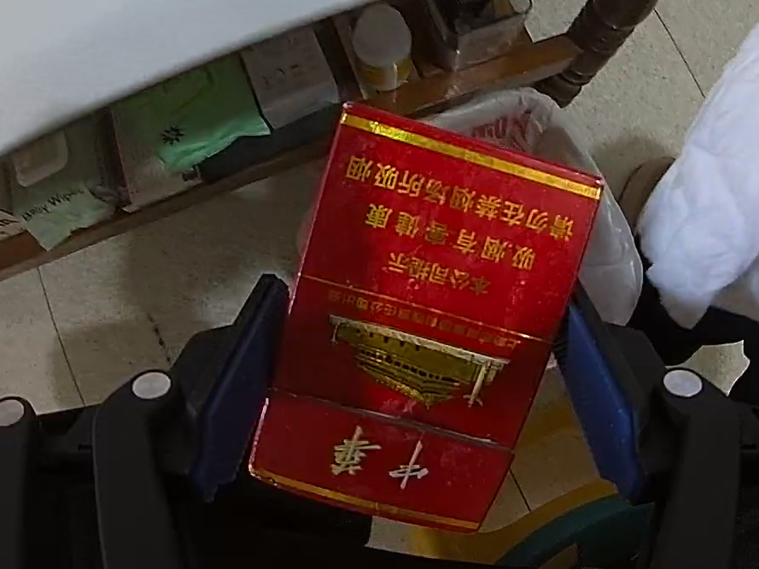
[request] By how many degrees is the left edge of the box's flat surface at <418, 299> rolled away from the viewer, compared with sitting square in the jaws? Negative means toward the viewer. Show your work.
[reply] Normal (right, down, forward): (-0.04, 0.19, -0.98)
Line between the fingertips: (1.00, 0.01, -0.05)
Result: -1
